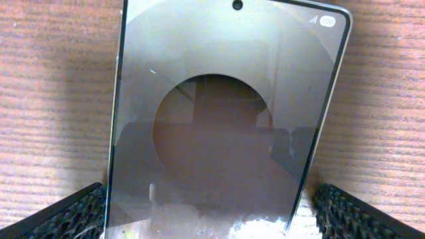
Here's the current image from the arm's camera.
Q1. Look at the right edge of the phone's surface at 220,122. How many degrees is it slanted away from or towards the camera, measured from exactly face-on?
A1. away by 2 degrees

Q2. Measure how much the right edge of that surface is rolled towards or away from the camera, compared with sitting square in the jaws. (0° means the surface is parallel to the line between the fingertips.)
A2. away by 1 degree

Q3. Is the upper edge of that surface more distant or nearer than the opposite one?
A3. nearer

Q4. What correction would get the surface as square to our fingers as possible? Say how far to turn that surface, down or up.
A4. turn it down by 13 degrees

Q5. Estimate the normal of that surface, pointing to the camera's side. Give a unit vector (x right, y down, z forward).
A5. [0.00, 0.22, -0.98]

